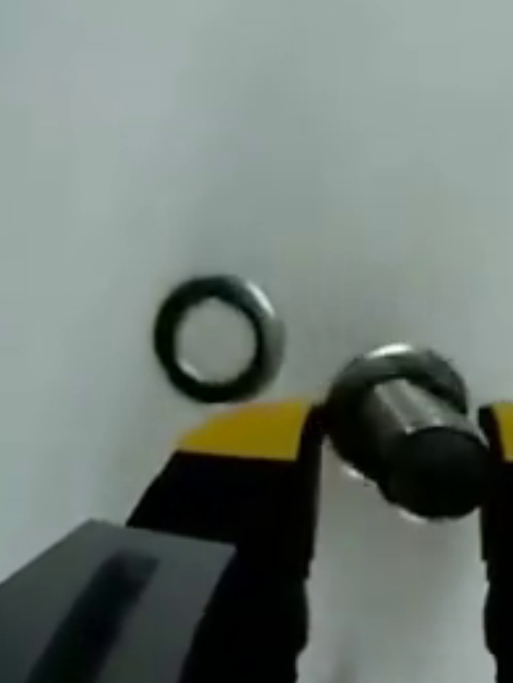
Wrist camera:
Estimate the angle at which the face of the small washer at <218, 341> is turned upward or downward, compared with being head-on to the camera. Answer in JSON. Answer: {"direction": "down", "degrees": 3}
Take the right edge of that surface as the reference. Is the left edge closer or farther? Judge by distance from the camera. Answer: Farther.
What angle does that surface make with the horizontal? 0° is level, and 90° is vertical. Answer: 1 deg.
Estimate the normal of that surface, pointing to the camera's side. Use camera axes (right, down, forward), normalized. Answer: (-0.11, 0.06, -0.99)
